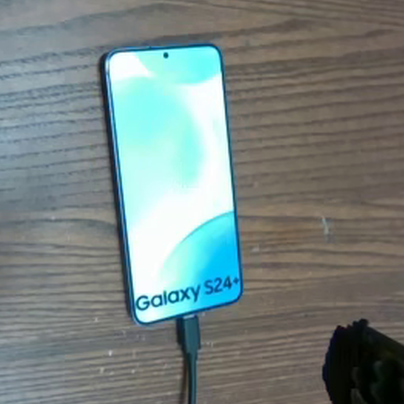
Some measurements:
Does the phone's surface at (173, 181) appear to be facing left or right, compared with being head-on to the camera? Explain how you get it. Normal (right, down, forward): [0.54, 0.11, -0.84]
Result: right
